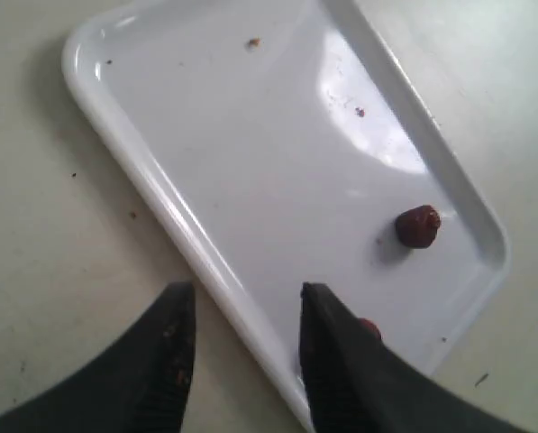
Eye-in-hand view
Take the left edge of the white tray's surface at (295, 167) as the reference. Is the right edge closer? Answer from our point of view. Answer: No.
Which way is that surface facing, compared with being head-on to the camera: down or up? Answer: Up.
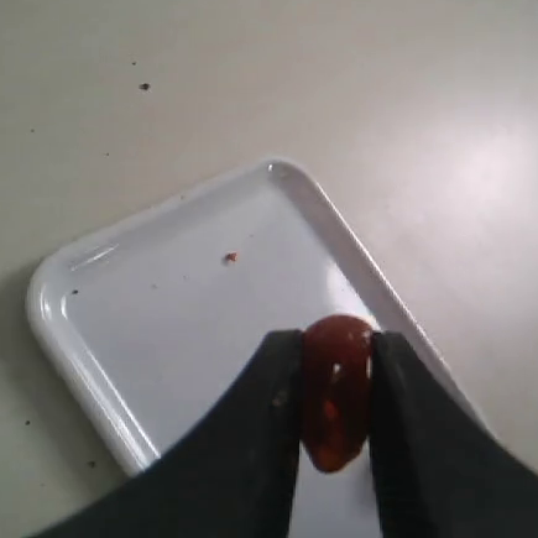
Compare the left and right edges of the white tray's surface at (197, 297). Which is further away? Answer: The right edge.
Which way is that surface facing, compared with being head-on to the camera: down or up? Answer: Up.
